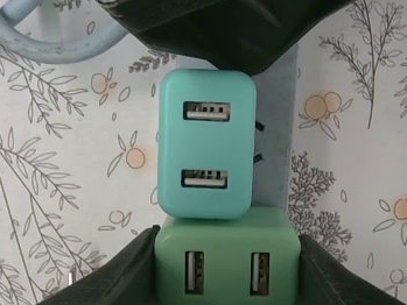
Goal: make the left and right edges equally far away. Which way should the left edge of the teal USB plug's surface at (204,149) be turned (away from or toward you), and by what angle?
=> Turn it 2 deg toward me.
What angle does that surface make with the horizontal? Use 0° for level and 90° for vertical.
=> 4 deg.
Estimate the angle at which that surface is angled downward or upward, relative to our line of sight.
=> 1 deg down.
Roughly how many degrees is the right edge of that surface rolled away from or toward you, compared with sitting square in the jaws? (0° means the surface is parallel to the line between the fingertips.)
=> 2 deg away.
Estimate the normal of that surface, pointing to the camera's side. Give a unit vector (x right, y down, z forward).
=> (-0.03, 0.02, -1.00)
